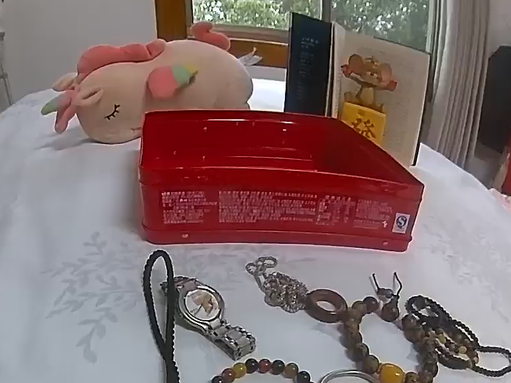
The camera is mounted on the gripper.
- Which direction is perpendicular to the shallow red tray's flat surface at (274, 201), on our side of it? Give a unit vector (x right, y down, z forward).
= [0.19, 0.39, -0.90]
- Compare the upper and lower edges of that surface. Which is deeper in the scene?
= lower
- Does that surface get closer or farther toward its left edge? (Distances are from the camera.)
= closer
